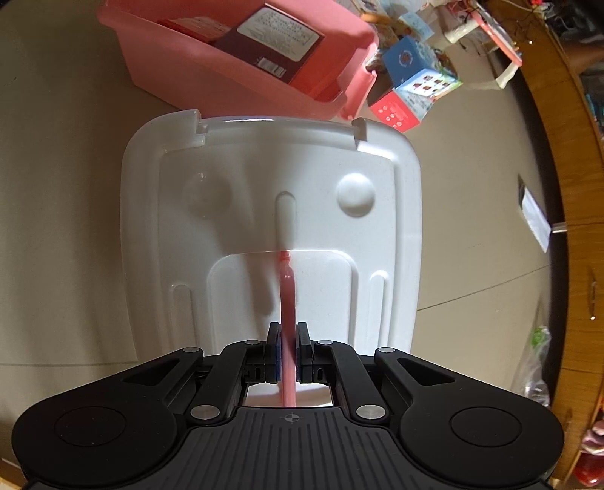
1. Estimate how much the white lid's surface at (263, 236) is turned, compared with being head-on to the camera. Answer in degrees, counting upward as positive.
-7
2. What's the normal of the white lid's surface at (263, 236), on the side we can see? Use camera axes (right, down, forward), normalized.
(0.25, 0.15, -0.96)
